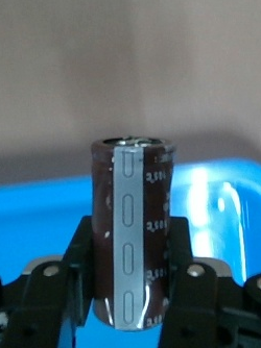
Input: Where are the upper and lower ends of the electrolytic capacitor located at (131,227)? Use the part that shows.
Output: (129,136) and (133,330)
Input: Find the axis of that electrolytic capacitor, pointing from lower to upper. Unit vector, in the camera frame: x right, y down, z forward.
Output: x=-0.02, y=-0.98, z=-0.21
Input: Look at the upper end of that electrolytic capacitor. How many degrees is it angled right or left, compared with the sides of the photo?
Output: Left by 1 deg
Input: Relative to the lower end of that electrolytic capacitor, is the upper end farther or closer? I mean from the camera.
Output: Closer
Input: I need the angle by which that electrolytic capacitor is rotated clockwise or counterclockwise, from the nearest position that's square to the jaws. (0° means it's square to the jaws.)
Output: 0 deg
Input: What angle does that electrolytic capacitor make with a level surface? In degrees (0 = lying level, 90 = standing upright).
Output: 6 deg
